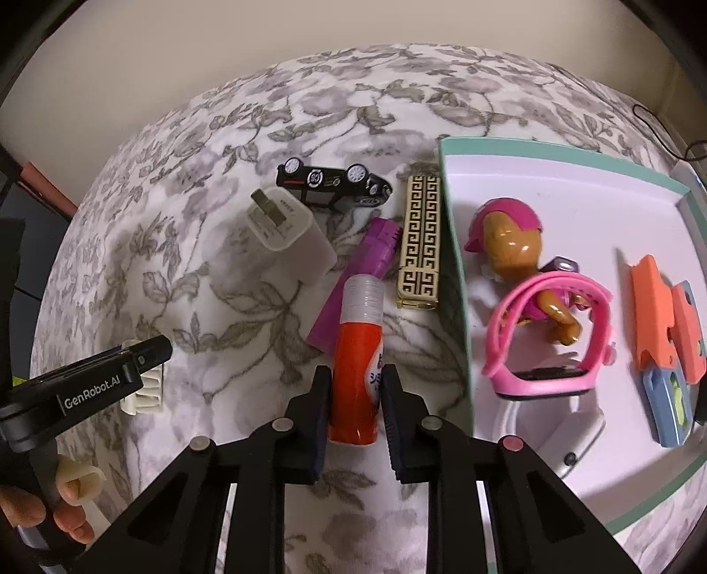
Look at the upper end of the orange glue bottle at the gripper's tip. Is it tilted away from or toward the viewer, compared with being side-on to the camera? Away from the viewer
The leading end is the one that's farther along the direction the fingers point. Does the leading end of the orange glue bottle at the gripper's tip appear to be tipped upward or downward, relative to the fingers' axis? Upward
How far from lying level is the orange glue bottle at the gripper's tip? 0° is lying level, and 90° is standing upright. 4 deg
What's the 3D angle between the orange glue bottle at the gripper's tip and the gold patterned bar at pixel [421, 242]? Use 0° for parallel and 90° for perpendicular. 6 deg
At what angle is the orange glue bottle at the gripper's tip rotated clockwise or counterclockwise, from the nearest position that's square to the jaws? 6 deg clockwise
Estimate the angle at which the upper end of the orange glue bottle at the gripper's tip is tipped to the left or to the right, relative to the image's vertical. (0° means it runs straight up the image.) 5 deg to the right
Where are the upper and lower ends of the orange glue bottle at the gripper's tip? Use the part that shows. [366, 274] and [350, 444]
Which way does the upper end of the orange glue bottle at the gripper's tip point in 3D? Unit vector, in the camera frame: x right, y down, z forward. (0.09, -0.90, 0.43)
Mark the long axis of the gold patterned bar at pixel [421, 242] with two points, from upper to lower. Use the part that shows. [424, 175] and [416, 308]
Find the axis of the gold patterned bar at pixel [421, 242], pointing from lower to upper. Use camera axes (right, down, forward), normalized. (0.16, -0.92, 0.35)
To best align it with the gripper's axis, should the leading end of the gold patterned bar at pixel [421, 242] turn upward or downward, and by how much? Turn it 58 deg downward
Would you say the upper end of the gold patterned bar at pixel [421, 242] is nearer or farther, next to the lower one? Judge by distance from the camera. Farther
